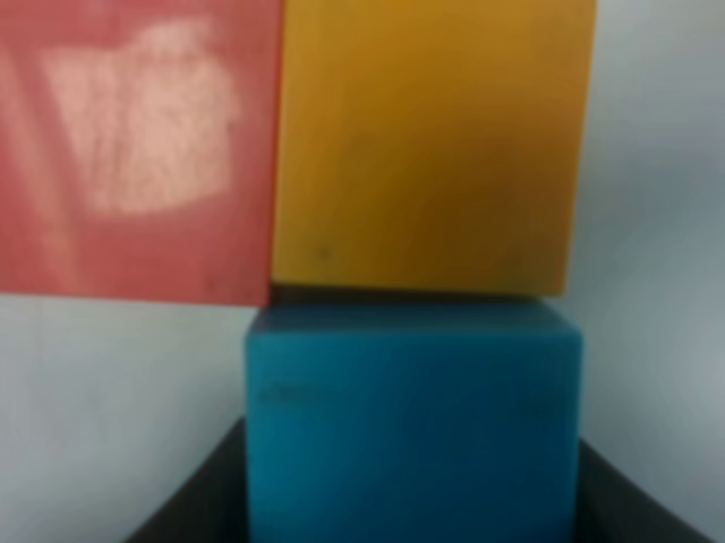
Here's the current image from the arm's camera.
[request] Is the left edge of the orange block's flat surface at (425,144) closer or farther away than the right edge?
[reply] closer
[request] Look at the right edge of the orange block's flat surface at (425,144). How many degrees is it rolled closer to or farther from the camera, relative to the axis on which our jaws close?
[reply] farther by 7°
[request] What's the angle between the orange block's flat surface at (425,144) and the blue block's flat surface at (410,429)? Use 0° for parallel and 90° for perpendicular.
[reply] 6°
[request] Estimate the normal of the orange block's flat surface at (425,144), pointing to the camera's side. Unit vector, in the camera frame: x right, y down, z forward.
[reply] (0.12, 0.10, -0.99)
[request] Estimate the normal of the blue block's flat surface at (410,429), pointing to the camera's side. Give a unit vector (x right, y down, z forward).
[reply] (0.05, 0.17, -0.98)
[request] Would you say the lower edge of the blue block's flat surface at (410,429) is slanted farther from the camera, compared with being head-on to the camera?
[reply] yes
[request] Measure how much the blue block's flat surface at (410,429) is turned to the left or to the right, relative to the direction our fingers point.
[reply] right by 2°
